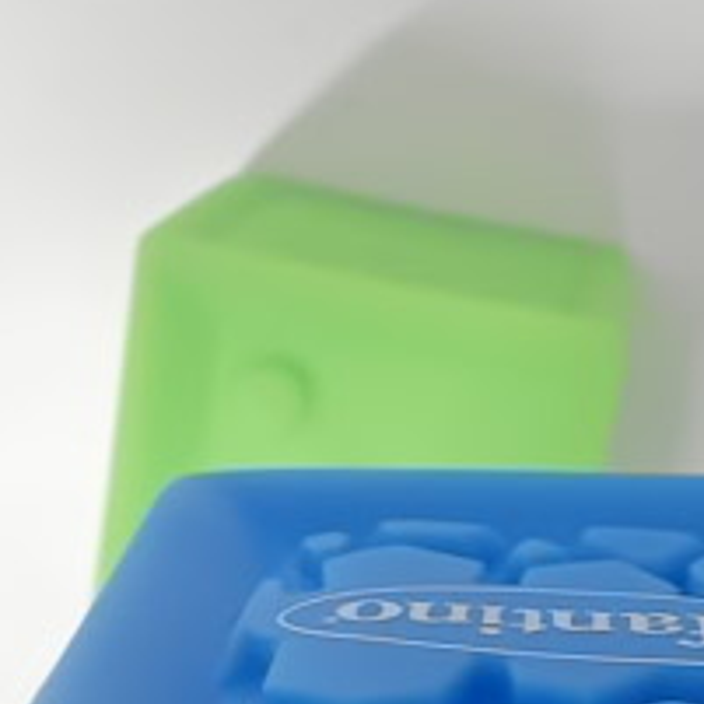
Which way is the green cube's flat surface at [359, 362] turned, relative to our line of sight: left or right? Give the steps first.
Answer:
Normal (right, down, forward): [-0.16, 0.19, -0.97]
Result: Left
